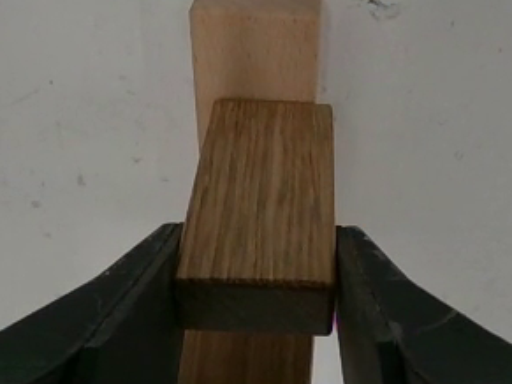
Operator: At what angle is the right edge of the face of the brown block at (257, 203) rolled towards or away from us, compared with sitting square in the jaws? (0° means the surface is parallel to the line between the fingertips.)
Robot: away from us by 2 degrees
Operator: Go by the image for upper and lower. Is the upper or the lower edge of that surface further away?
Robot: the upper edge
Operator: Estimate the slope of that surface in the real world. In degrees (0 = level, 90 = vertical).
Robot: 89 degrees
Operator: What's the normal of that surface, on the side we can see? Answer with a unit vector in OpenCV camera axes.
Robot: x=0.01, y=-0.75, z=-0.67
